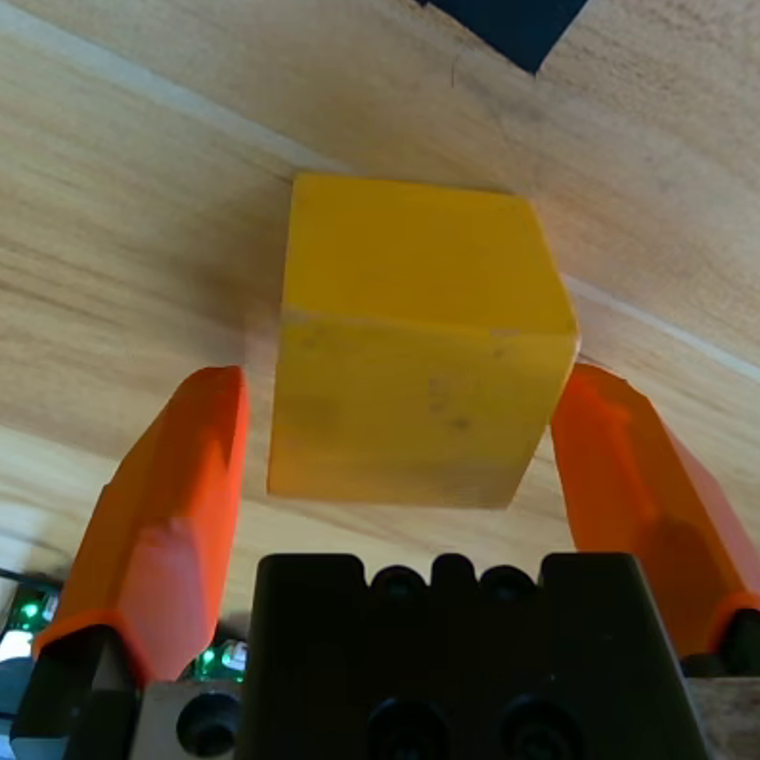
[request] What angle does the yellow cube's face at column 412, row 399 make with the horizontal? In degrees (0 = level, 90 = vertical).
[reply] 3°
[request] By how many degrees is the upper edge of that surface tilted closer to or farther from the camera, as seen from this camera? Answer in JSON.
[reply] {"direction": "closer", "degrees": 44}
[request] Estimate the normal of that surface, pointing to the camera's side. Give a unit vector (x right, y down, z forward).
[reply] (0.00, 0.68, -0.74)
